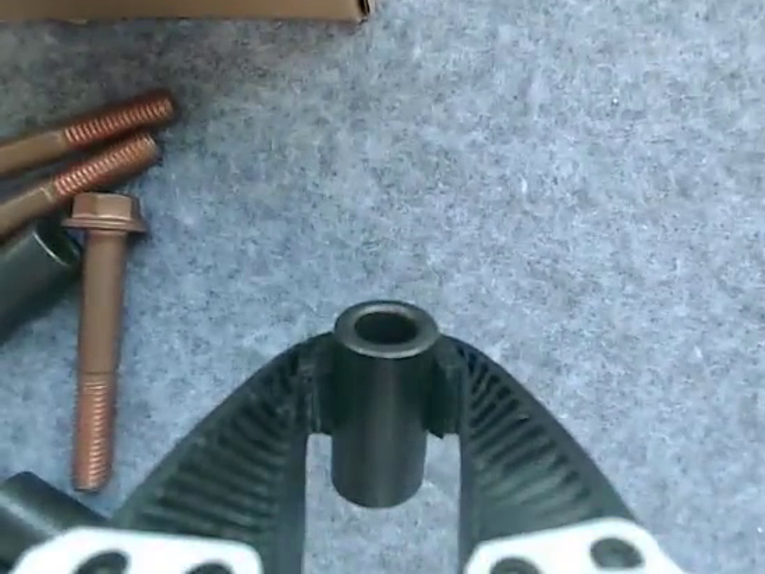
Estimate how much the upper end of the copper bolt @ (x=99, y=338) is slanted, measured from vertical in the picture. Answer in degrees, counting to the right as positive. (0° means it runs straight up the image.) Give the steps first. Ends: upper (x=108, y=193); lower (x=90, y=491)
Result: 3
